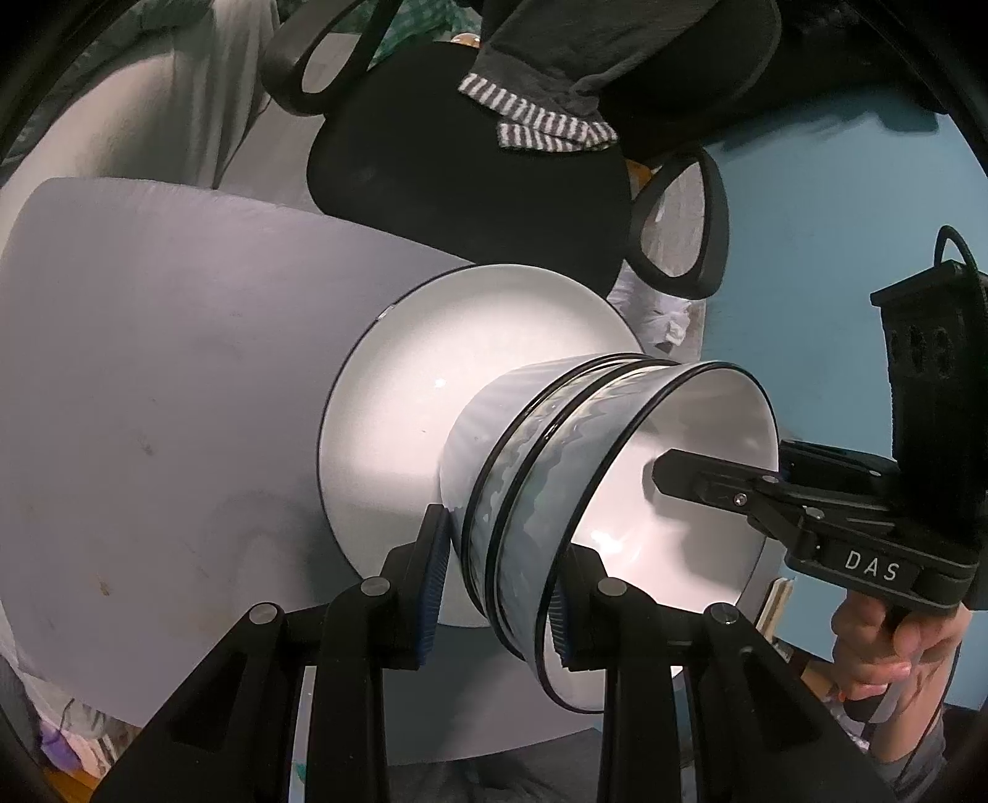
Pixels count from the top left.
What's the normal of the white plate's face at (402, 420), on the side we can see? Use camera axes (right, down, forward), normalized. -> (0.45, 0.07, -0.89)
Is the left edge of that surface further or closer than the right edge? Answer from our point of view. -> closer
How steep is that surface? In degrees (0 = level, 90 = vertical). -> 2°
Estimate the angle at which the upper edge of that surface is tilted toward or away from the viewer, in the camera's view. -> toward by 7°
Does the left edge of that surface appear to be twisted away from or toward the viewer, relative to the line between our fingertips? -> toward
